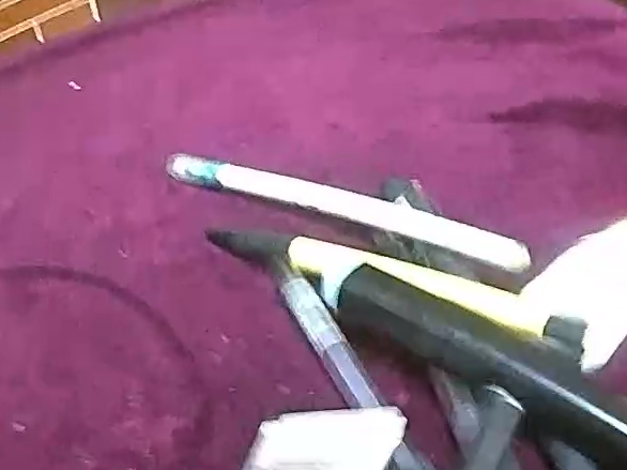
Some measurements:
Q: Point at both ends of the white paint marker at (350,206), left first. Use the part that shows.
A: (167,166) and (530,262)
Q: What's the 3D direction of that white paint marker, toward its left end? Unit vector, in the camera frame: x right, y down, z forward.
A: x=-0.74, y=-0.24, z=0.62
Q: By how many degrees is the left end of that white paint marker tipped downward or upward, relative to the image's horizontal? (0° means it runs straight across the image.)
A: 15° up
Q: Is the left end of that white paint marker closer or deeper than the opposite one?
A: deeper
